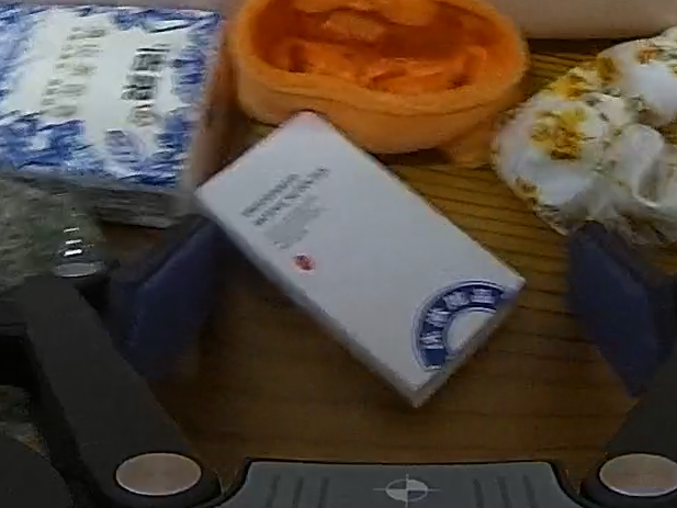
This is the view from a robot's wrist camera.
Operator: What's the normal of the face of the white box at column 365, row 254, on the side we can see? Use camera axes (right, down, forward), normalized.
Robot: (-0.07, -0.43, -0.90)
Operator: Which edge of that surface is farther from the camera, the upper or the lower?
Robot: upper
